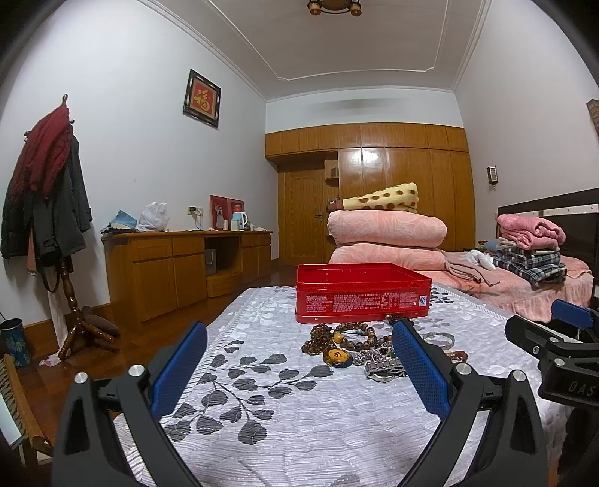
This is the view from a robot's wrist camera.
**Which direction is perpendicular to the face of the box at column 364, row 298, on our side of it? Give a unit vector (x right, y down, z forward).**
(-0.02, 0.03, -1.00)

